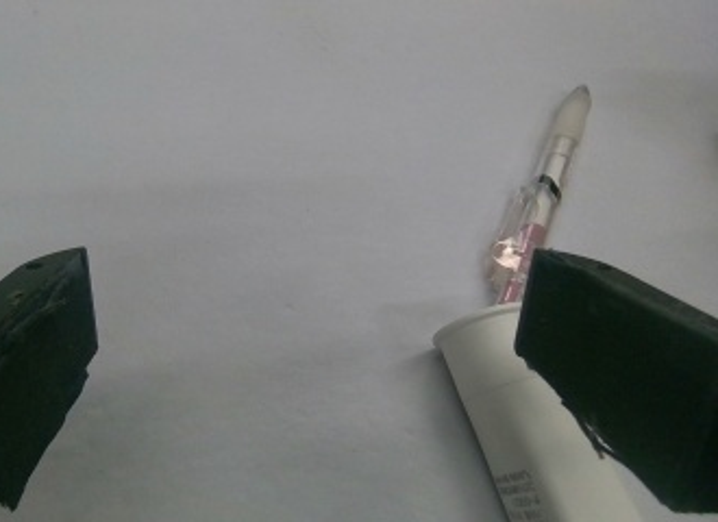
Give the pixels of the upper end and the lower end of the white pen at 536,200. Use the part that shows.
589,86 and 489,299

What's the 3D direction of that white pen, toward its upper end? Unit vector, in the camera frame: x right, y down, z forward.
[0.45, -0.64, 0.62]

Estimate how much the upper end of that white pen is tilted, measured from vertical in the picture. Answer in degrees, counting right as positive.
25

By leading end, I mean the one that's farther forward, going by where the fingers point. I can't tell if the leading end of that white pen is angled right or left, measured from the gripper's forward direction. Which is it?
Right.

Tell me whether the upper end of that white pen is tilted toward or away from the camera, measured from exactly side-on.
Away.

